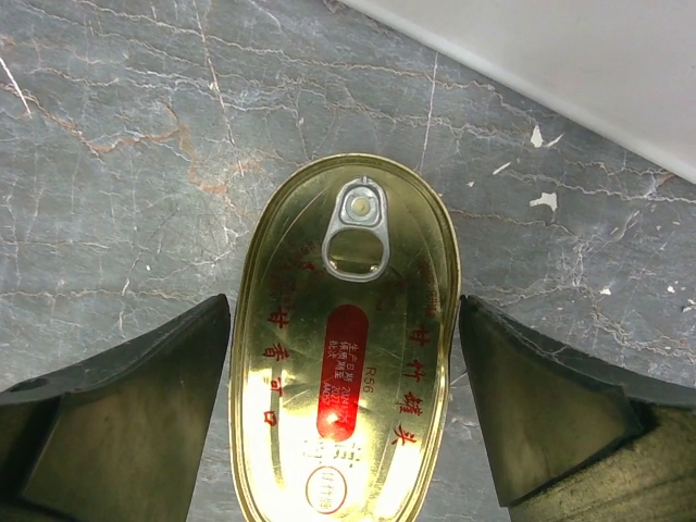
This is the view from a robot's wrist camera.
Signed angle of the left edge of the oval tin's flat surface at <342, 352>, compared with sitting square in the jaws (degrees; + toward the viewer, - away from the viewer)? 0
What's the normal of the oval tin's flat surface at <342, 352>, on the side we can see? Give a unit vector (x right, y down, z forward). (0.00, 0.04, -1.00)
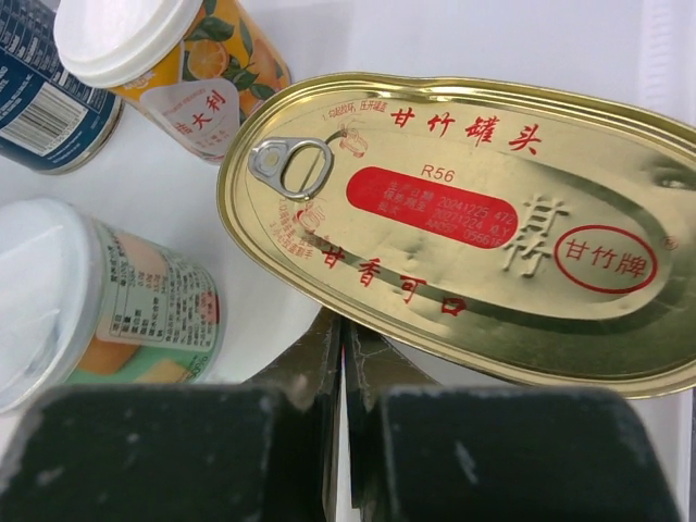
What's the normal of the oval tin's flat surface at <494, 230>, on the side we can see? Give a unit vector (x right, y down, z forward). (-0.35, -0.34, -0.87)
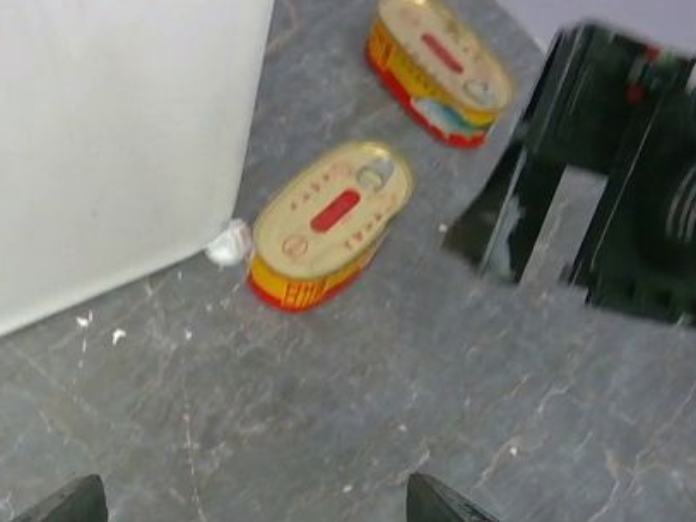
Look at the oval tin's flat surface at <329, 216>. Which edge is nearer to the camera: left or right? the left edge
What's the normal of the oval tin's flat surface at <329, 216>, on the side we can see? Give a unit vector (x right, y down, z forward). (0.27, -0.58, -0.77)
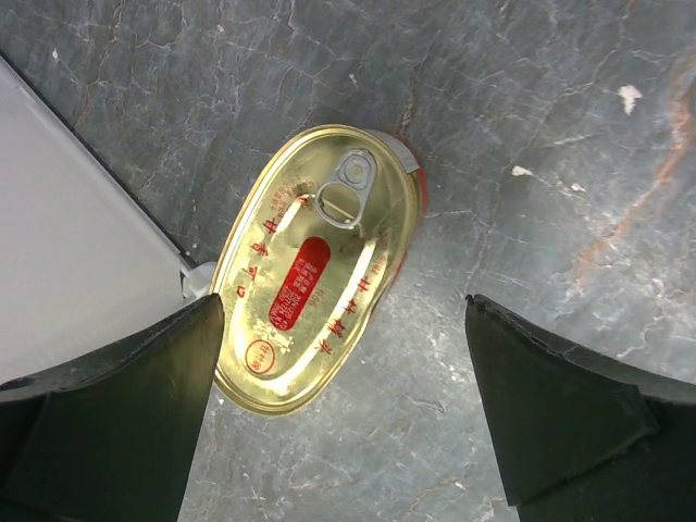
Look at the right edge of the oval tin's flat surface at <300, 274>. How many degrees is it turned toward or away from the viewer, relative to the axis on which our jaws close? toward the viewer by 18°
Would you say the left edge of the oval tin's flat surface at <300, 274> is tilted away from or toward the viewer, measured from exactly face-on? away from the viewer
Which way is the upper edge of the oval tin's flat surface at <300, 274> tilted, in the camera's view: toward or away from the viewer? toward the viewer
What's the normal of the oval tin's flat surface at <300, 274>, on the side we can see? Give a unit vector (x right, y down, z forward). (-0.30, 0.28, -0.91)
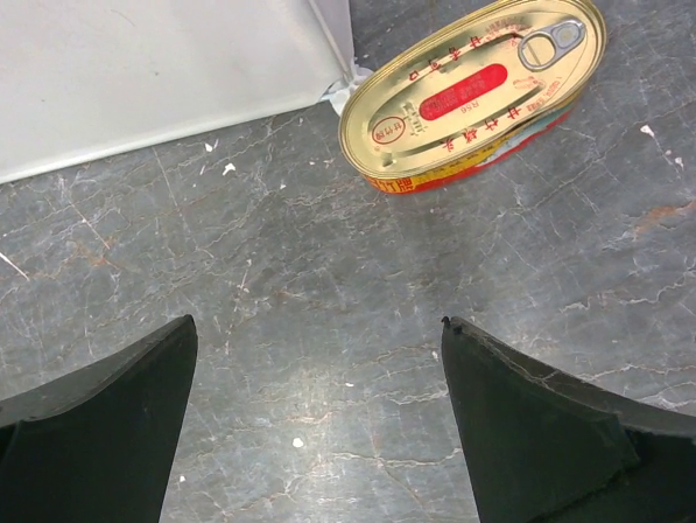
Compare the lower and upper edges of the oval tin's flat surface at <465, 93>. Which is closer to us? the lower edge
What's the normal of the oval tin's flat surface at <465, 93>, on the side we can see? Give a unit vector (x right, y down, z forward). (-0.25, -0.11, -0.96)
